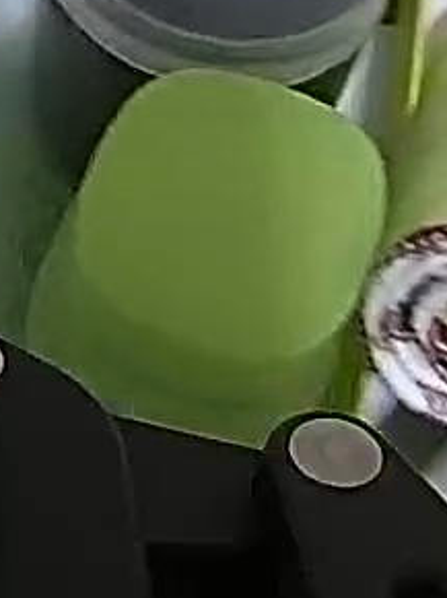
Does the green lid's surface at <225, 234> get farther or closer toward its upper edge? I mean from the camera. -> Farther
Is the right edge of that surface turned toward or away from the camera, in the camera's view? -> Away
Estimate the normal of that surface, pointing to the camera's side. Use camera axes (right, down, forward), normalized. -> (0.18, -0.38, -0.91)
